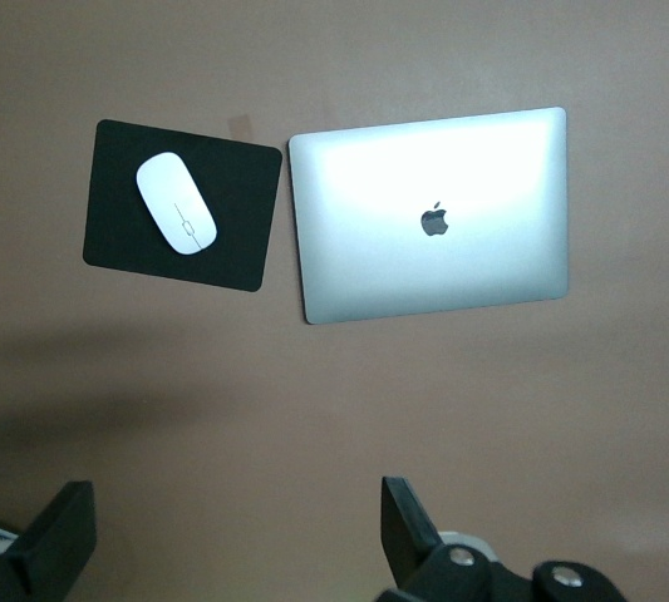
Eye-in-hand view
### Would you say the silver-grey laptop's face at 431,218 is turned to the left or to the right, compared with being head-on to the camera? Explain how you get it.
Normal (right, down, forward): [0.13, 0.16, -0.98]
Result: to the right

